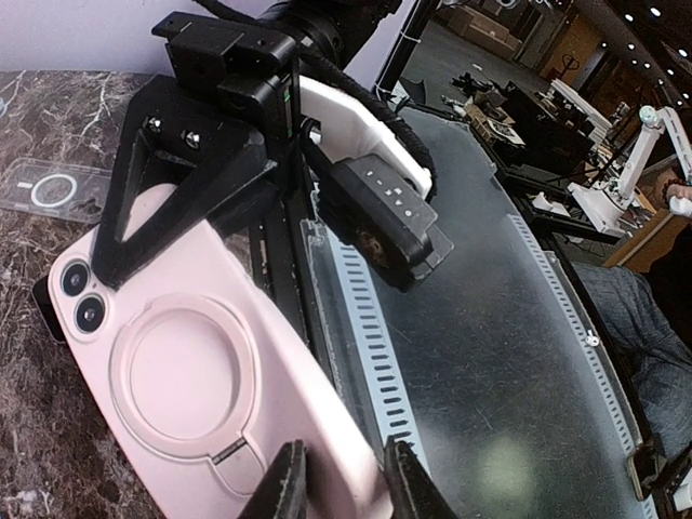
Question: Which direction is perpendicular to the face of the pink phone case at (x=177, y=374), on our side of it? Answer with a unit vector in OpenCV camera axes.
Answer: (0.01, -0.37, -0.93)

